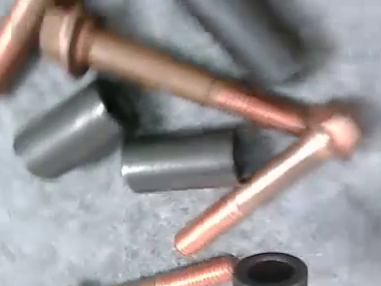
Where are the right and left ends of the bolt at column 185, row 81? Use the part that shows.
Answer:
column 306, row 126 and column 41, row 29
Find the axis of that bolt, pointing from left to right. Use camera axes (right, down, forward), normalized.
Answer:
(0.95, 0.30, -0.06)
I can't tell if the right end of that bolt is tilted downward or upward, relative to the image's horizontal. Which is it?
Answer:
Down
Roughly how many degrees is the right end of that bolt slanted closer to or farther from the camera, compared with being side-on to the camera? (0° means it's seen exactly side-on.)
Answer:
6° closer
